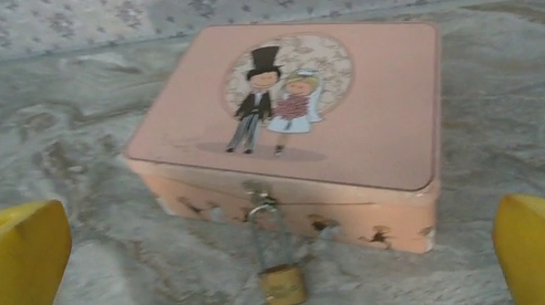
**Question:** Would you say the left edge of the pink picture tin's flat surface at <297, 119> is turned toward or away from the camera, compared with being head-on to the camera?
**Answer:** away from the camera

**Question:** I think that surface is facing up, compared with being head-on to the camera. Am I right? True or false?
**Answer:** true

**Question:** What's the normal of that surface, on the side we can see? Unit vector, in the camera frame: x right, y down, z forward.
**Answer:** (-0.24, -0.59, -0.77)

